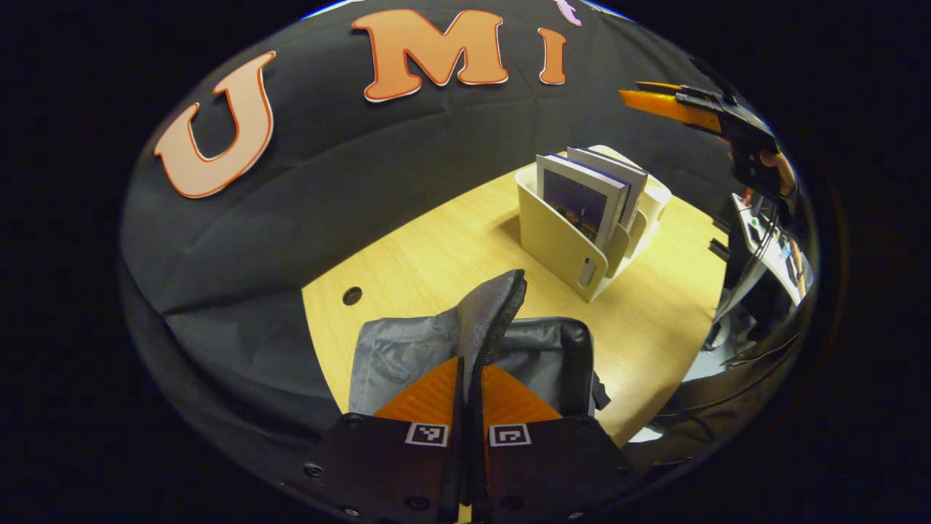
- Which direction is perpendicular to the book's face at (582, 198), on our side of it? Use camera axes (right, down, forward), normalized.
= (-0.85, 0.47, -0.25)
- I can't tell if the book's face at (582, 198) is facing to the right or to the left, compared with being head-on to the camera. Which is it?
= Left.
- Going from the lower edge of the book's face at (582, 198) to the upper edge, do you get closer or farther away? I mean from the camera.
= Closer.
